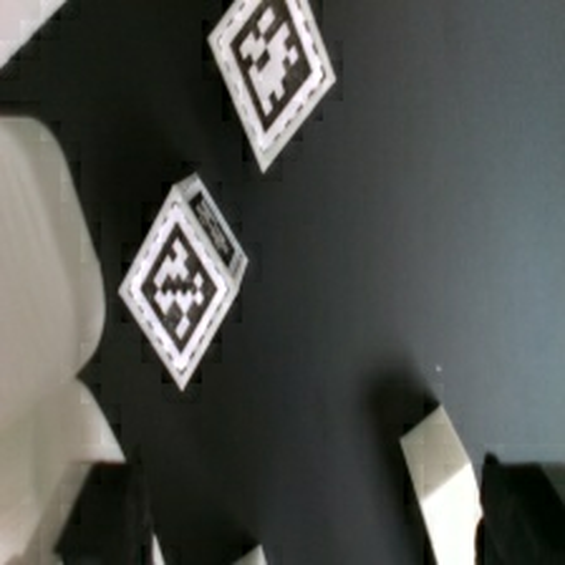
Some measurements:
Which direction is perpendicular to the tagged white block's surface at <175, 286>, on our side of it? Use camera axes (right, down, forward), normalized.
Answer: [-0.03, 0.24, -0.97]
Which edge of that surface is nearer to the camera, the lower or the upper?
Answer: upper
